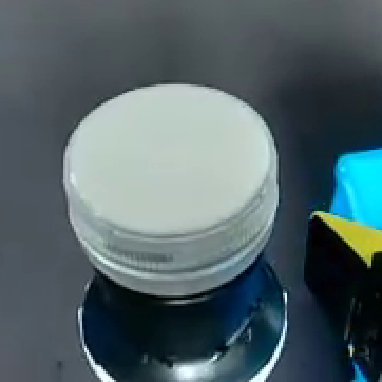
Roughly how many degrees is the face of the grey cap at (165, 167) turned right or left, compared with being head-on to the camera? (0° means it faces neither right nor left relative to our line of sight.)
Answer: left by 6 deg
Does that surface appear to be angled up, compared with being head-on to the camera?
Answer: yep
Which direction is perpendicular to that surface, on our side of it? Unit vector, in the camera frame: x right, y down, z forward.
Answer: [-0.04, -0.56, -0.83]
